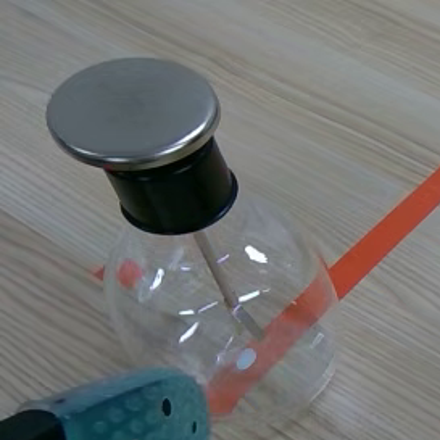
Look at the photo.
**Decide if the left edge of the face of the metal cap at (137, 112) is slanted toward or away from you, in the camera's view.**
away

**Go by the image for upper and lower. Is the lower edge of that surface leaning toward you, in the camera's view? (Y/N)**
Y

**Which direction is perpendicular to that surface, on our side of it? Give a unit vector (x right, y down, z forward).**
[-0.25, -0.68, -0.69]

